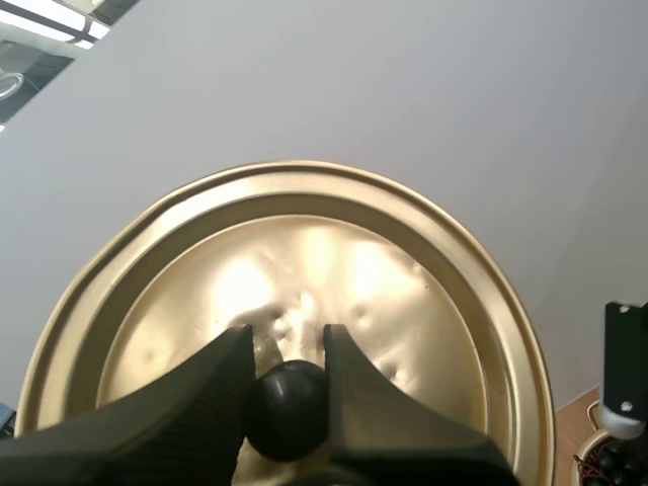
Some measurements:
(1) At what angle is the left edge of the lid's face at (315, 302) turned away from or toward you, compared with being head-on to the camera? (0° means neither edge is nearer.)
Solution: Away from me by 3°
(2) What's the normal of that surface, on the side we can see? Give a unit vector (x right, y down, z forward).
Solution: [-0.03, -0.22, -0.97]
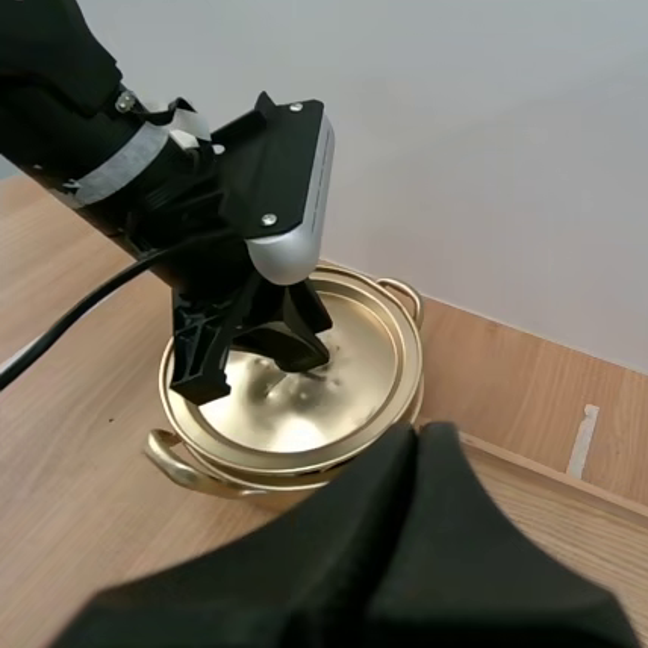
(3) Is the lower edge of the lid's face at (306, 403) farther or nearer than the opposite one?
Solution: Nearer
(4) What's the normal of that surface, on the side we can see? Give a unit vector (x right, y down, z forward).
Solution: [-0.09, -0.67, -0.74]
